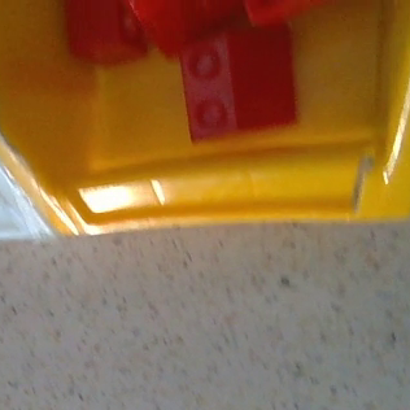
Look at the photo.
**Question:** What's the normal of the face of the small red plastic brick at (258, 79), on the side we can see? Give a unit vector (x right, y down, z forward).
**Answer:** x=0.55, y=-0.02, z=-0.83

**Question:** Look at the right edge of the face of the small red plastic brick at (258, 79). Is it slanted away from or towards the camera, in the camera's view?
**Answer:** Away from the camera.

